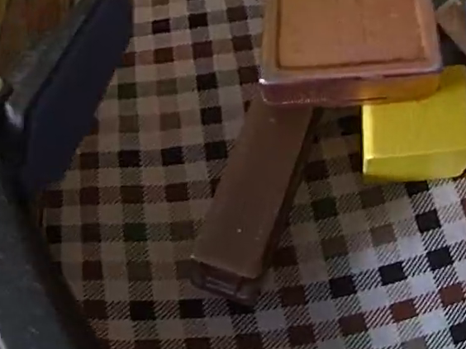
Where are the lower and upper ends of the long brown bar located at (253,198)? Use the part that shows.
(218,295) and (287,99)
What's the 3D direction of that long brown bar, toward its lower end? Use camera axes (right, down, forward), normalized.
(-0.33, 0.93, -0.16)
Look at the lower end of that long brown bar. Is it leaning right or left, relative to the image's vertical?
Left.
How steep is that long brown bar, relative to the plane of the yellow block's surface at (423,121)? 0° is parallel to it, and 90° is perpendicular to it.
8 degrees.
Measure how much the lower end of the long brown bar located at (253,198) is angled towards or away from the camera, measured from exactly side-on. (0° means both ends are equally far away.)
Towards the camera by 8 degrees.
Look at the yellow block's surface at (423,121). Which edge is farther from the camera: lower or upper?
The upper edge.
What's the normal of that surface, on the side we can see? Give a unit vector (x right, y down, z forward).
(-0.22, -0.09, -0.97)
